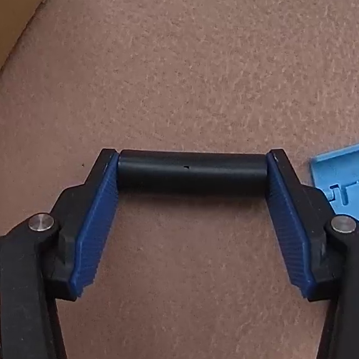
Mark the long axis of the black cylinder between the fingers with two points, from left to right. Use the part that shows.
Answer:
(117,168) and (267,177)
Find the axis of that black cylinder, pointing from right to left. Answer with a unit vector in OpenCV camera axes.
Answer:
(-1.00, -0.06, 0.07)
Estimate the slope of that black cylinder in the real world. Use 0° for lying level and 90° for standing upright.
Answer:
1 degree.
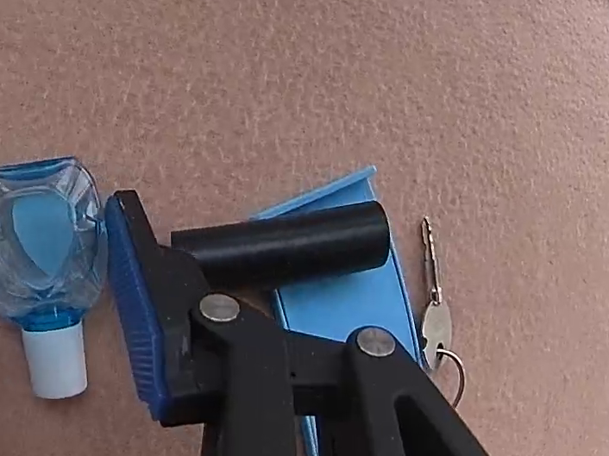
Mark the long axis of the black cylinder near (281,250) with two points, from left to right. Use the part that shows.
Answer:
(171,260) and (389,234)
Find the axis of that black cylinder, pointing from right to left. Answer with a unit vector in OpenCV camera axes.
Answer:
(-0.95, 0.08, -0.29)
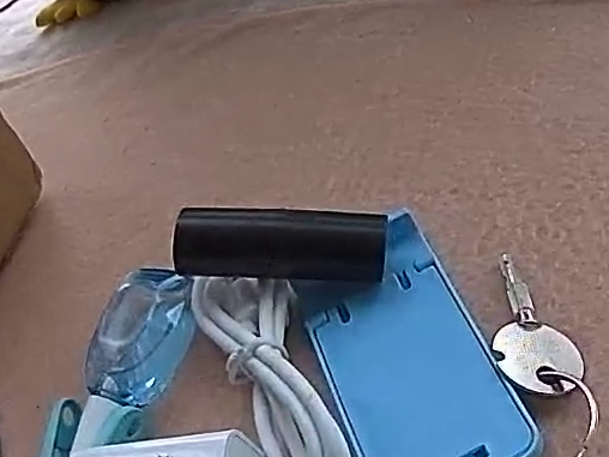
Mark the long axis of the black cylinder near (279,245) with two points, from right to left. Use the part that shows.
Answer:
(387,250) and (172,242)
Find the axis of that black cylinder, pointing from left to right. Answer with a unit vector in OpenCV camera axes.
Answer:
(0.99, 0.07, -0.13)
